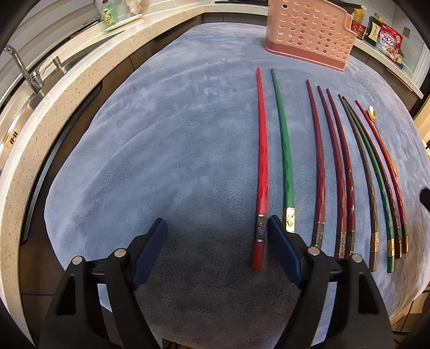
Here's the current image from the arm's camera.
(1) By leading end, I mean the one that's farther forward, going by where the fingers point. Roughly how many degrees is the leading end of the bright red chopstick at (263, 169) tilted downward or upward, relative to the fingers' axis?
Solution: Upward by 50°.
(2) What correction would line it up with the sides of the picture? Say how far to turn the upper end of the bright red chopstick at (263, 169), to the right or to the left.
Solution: 0°.
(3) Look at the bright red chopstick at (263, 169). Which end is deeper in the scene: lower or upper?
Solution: The upper end.
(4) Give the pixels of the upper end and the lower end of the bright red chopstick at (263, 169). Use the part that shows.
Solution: (257, 67) and (256, 270)
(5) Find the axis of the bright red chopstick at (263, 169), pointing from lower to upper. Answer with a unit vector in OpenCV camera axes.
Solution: (0.14, -0.90, 0.42)
